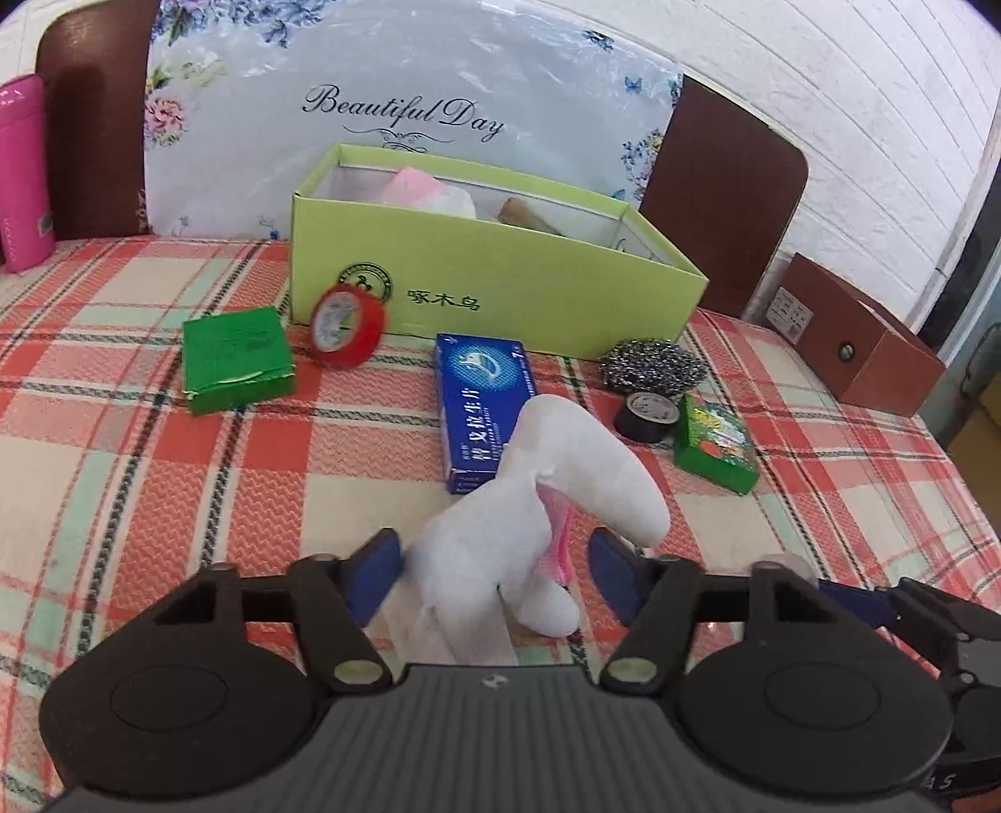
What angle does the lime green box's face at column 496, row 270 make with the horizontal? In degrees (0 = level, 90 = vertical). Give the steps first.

Normal (right, down, forward): (0.14, 0.71, -0.69)
Up: (0.27, -0.71, -0.65)
Result: 89 degrees.

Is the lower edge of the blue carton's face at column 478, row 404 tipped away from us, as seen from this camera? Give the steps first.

Normal (right, down, forward): (0.25, -0.72, -0.65)
Result: No.

